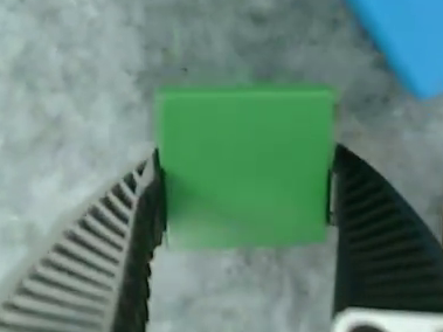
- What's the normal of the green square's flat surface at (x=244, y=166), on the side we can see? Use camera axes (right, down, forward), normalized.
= [0.00, 0.34, -0.94]
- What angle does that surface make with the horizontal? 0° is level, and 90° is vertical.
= 8 degrees
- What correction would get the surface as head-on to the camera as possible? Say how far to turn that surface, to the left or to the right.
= turn it left by 2 degrees
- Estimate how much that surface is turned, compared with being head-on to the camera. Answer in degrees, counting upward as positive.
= -20
